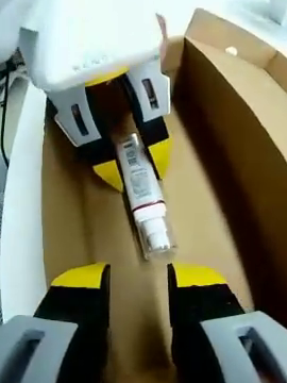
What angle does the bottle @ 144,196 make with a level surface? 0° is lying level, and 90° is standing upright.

5 degrees

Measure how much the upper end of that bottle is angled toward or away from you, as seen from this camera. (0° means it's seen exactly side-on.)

23 degrees away

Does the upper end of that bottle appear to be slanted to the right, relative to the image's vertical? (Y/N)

N

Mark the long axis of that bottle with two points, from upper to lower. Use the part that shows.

126,135 and 162,257

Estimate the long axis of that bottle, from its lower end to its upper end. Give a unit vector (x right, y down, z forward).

[-0.26, -0.89, 0.38]

